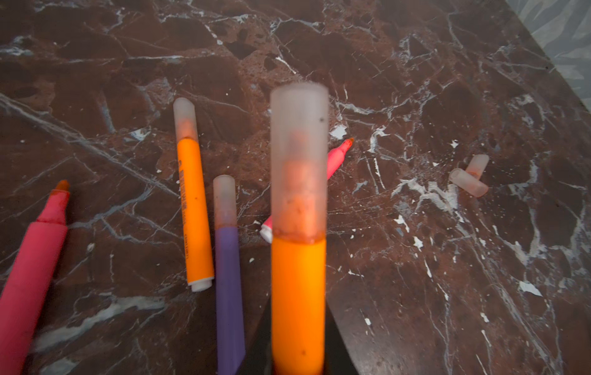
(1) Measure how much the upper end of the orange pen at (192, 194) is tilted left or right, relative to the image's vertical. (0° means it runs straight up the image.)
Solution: left by 6°
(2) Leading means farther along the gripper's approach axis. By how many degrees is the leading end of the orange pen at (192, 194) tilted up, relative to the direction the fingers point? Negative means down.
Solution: 45
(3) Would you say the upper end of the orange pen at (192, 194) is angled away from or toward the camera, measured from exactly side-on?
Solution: away
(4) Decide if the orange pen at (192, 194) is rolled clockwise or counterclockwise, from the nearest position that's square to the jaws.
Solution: counterclockwise
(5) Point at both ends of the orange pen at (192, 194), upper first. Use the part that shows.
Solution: (183, 97) and (202, 290)
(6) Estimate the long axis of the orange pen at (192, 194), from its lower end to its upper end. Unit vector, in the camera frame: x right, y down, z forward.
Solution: [-0.25, -0.92, 0.31]
